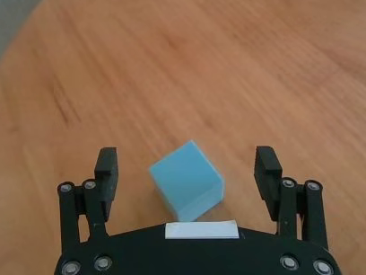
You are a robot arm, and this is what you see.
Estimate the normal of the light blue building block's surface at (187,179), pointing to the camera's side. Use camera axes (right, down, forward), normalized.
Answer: (-0.05, -0.45, -0.89)
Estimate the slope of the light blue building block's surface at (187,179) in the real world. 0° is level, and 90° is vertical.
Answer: 1 deg
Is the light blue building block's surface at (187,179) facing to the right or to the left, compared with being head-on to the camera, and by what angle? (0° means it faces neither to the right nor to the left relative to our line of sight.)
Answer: Left by 2 deg
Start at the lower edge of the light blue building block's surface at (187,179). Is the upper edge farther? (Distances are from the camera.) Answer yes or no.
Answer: Yes
